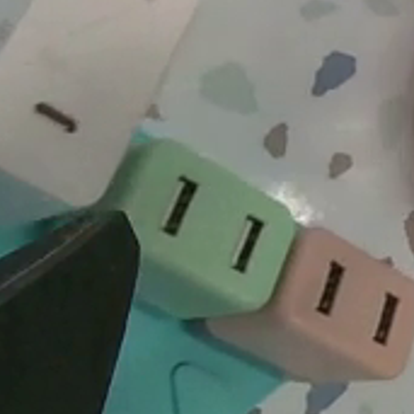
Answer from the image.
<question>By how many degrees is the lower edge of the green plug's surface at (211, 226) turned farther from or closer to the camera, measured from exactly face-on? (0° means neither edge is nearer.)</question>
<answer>closer to the camera by 6°</answer>
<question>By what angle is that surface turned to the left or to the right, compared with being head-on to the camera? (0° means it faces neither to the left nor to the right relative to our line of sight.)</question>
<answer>to the right by 31°</answer>
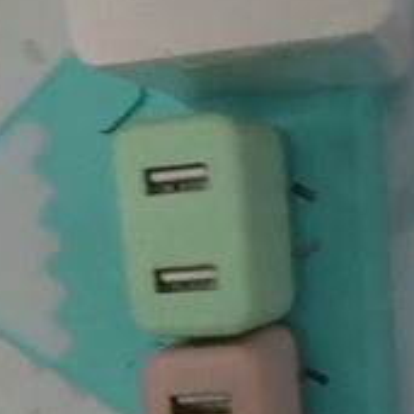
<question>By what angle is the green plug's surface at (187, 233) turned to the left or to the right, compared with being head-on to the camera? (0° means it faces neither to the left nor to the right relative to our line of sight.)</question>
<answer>to the left by 18°</answer>
